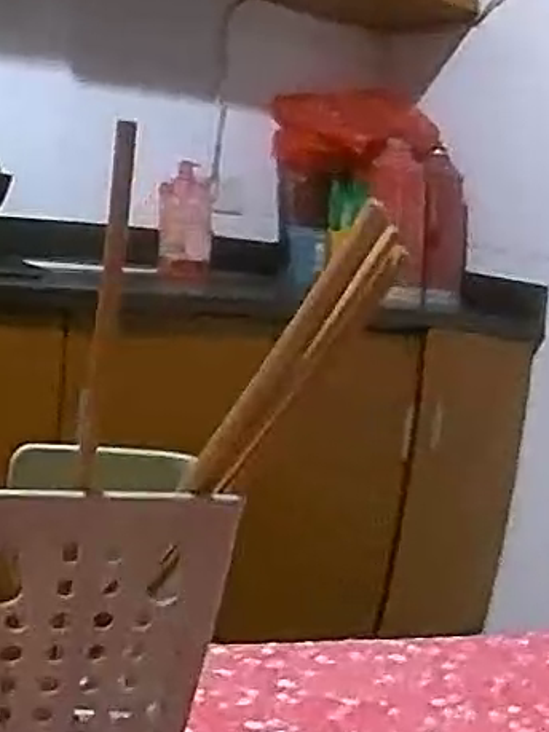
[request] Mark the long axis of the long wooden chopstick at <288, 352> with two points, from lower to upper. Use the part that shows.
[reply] <190, 495> and <379, 205>
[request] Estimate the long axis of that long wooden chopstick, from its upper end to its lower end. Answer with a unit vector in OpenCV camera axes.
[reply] x=-0.57, y=0.81, z=0.14
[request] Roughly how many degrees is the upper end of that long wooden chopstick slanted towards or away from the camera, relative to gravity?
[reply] 2° towards the camera
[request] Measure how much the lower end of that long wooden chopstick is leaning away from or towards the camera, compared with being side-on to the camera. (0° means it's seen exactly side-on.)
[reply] 7° away from the camera
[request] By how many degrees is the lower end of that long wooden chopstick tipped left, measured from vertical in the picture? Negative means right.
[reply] 33
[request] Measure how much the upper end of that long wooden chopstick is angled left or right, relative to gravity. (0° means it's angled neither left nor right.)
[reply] 27° right
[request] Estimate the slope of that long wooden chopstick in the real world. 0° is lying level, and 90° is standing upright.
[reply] 63°
